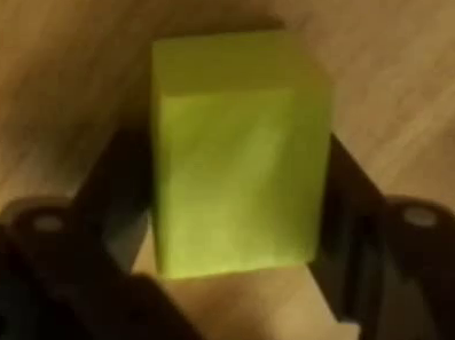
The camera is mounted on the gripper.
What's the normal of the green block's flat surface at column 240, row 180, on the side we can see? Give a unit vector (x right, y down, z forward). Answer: [0.24, 0.45, -0.86]
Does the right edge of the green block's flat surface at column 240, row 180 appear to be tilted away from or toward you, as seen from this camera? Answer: away from me
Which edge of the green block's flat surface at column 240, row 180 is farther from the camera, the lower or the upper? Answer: the lower edge
